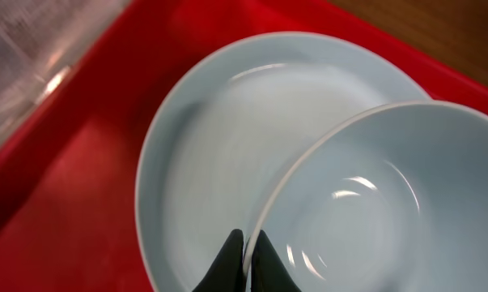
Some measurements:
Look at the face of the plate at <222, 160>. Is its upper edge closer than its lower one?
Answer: No
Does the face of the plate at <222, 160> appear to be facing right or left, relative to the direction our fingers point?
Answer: Right
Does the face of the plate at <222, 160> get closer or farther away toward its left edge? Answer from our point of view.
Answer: Closer
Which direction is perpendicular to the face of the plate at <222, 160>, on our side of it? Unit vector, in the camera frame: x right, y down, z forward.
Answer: (0.22, -0.28, -0.94)
